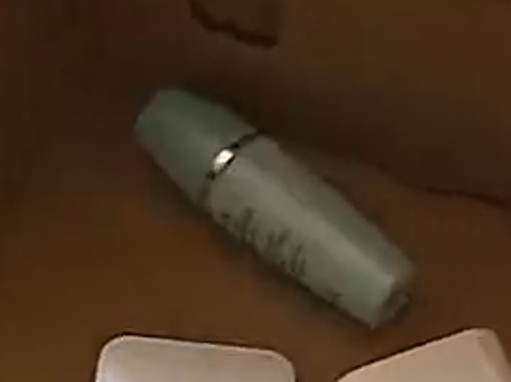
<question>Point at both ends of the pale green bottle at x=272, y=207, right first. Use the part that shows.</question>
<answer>x=401, y=311 and x=144, y=102</answer>
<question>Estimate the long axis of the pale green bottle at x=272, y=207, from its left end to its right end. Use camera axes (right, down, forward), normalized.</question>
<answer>x=0.71, y=0.58, z=-0.40</answer>
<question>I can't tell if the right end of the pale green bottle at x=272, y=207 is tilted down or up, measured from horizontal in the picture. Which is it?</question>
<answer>down</answer>
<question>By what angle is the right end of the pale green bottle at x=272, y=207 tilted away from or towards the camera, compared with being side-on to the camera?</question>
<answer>23° towards the camera</answer>
